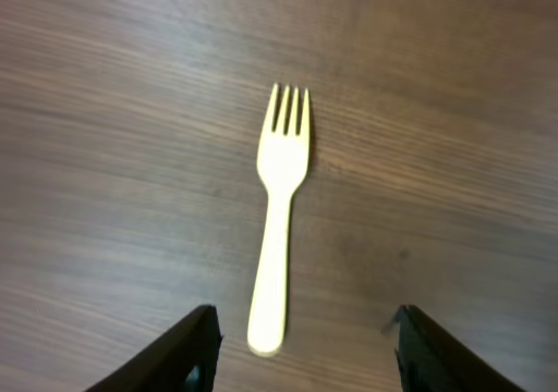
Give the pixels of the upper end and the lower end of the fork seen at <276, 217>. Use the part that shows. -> <288, 85> and <265, 355>
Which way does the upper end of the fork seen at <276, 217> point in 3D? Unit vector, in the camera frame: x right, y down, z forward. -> [0.08, -0.94, -0.33]
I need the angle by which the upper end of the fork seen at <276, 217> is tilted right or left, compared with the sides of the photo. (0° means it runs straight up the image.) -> right by 5 deg
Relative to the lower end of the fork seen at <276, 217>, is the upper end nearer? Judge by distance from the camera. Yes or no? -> yes
